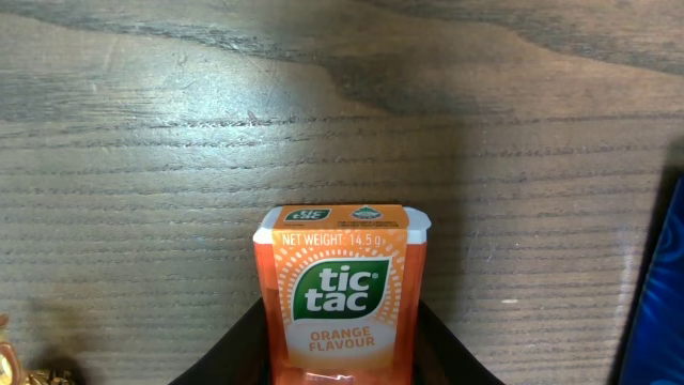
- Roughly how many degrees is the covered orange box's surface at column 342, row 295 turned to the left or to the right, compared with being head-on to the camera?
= 1 degree right
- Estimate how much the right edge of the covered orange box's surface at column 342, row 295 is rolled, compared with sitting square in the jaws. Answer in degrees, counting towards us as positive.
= -4
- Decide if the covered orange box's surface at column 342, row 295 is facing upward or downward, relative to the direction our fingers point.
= up
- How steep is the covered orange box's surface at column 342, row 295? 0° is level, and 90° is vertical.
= 4 degrees
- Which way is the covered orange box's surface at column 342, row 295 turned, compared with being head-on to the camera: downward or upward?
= down
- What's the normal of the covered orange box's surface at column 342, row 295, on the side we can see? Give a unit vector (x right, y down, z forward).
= (0.02, 0.23, -0.97)
